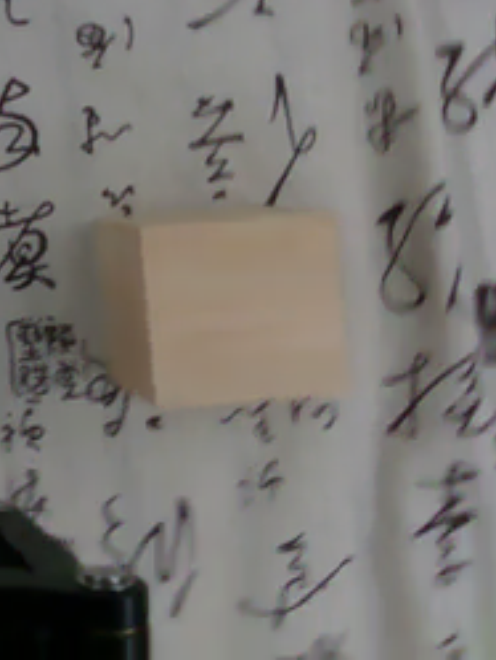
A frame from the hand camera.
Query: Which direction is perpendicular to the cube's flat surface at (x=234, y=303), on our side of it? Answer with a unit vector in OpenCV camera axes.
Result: [0.35, 0.10, -0.93]
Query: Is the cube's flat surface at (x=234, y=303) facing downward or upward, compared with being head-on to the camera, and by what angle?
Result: downward by 5°
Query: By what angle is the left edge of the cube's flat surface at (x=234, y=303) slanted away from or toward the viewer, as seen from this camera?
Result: toward the viewer by 20°
